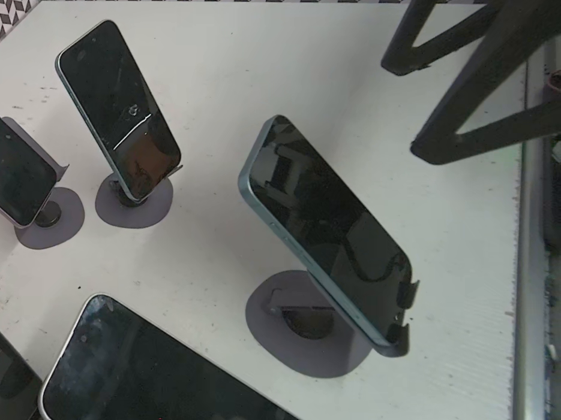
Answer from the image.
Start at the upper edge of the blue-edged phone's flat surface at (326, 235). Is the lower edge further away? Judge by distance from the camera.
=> nope
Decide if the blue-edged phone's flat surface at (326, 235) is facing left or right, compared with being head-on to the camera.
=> right
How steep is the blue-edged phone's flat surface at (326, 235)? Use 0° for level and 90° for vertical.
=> 45°
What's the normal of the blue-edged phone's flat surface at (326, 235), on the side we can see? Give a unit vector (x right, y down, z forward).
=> x=0.77, y=-0.25, z=-0.58
